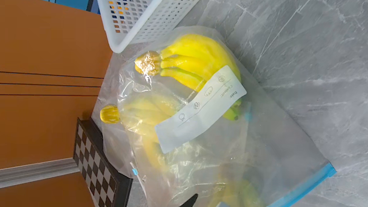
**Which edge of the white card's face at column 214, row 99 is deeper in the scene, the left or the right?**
left

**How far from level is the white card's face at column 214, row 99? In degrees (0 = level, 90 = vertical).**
20 degrees

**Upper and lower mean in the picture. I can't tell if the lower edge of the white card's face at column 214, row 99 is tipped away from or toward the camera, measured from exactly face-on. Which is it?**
toward

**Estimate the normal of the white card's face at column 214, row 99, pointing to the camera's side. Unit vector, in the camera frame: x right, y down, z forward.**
x=-0.61, y=-0.25, z=-0.76

